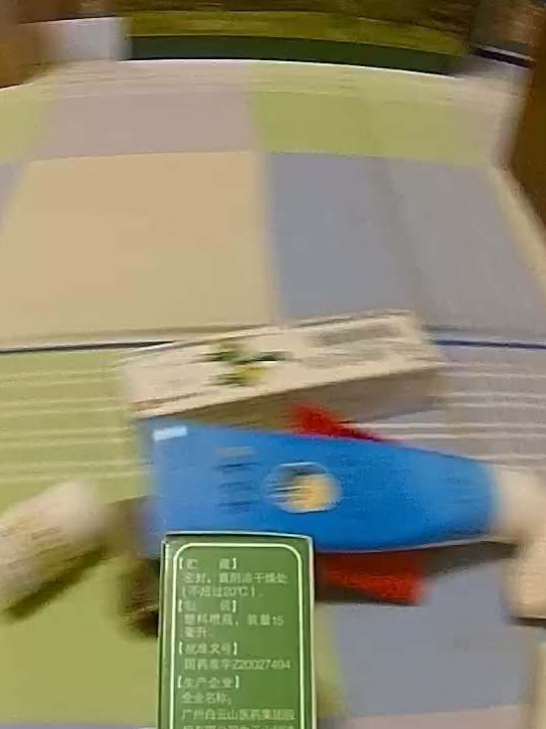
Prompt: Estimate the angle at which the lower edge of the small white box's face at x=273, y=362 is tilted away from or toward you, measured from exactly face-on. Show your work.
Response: Normal (right, down, forward): (0.08, -0.72, -0.68)
Result: Toward me by 47 degrees.

